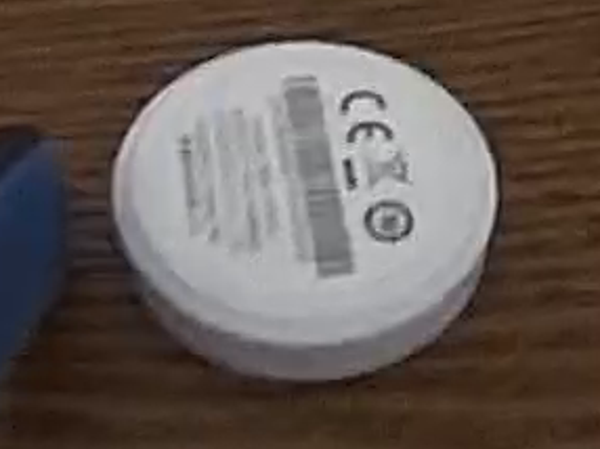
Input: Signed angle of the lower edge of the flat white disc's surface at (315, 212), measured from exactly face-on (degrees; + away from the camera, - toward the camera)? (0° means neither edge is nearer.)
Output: -34
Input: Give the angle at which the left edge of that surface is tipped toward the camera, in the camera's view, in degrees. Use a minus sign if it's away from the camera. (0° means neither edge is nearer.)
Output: -2
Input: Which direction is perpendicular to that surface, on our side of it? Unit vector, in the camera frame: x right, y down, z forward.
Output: x=-0.04, y=-0.56, z=-0.83
